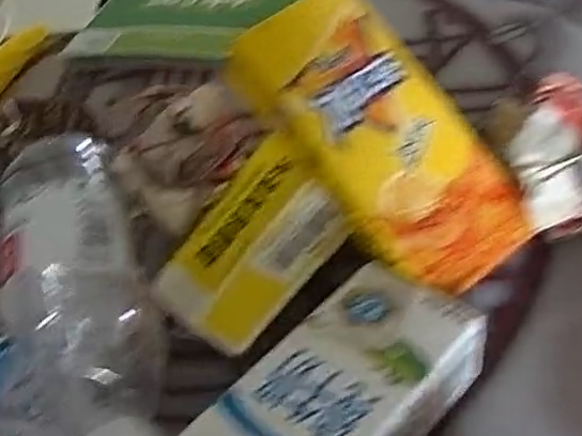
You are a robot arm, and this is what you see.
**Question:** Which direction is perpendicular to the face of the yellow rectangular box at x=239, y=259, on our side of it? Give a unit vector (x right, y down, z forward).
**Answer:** x=-0.22, y=-0.58, z=-0.78

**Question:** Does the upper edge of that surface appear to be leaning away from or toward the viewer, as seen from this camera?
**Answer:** away from the viewer

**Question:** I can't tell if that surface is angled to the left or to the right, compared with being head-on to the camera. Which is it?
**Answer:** to the left

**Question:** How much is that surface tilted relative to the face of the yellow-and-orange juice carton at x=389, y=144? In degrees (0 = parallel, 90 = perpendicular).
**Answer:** 33°

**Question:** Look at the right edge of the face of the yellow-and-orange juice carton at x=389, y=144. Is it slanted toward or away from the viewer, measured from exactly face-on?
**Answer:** away from the viewer

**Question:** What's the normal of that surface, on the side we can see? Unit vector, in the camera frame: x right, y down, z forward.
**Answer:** x=0.14, y=-0.18, z=-0.97

